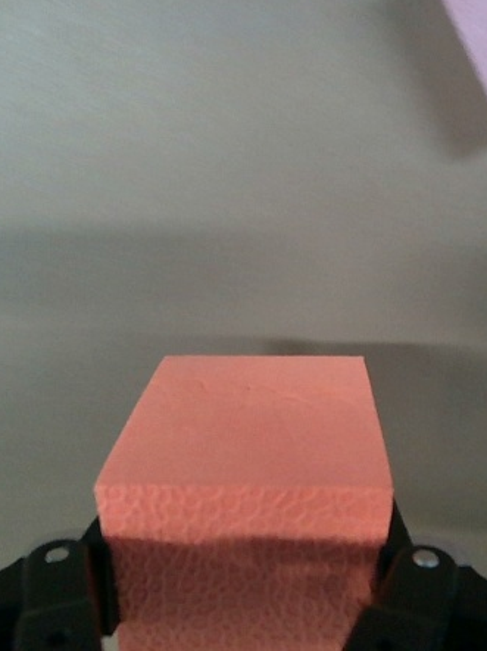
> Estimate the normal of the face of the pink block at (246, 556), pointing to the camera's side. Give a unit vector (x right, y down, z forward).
[-0.06, 0.34, -0.94]
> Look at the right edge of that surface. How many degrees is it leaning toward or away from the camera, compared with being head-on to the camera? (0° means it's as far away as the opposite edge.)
3° toward the camera
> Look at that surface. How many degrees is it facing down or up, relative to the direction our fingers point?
12° down
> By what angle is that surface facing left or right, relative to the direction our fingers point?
1° right
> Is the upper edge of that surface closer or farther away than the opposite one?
closer
